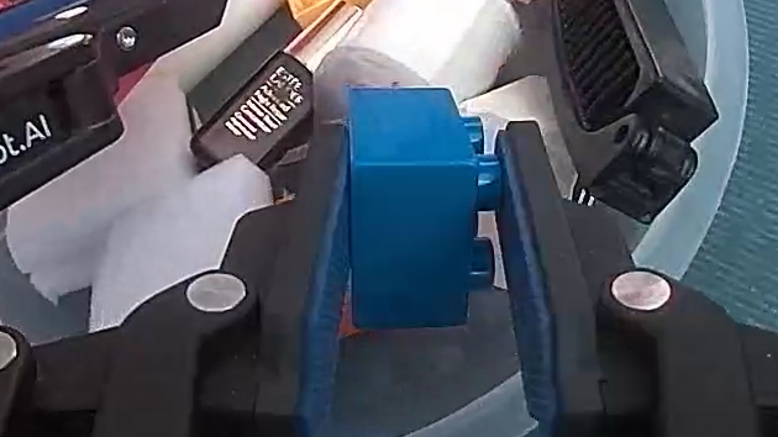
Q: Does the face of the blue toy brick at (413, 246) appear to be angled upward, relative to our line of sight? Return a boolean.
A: False
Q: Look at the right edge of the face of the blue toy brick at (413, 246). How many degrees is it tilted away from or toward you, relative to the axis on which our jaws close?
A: 1 degree away.
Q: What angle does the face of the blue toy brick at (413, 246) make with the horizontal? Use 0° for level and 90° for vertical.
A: 64 degrees.
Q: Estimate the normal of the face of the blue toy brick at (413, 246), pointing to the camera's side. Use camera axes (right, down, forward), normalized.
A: x=-0.01, y=0.56, z=-0.83
